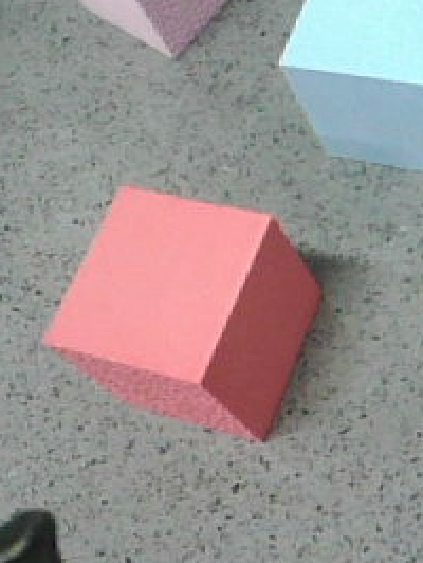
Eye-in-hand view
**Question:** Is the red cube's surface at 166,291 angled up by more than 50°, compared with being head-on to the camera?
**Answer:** No

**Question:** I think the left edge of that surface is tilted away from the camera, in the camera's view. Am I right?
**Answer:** Yes

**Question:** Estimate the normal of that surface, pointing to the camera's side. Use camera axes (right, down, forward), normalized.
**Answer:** (-0.36, -0.44, -0.82)

